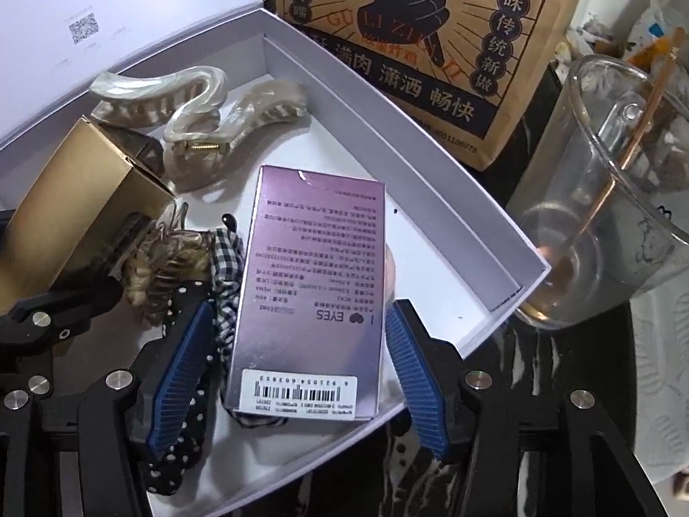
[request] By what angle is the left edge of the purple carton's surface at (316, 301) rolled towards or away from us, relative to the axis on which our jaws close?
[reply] 2° towards
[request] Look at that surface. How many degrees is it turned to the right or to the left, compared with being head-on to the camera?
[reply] 5° right
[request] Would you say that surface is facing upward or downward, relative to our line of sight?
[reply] up
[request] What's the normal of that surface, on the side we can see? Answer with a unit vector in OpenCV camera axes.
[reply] (0.15, -0.42, -0.90)
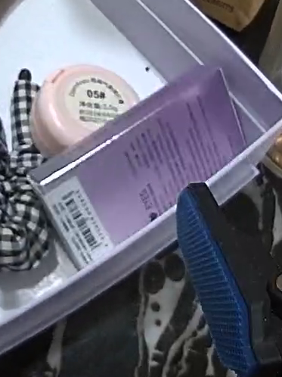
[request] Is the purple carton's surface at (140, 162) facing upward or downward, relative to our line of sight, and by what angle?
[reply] 13° down
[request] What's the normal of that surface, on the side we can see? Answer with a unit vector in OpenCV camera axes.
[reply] (0.51, 0.25, -0.82)
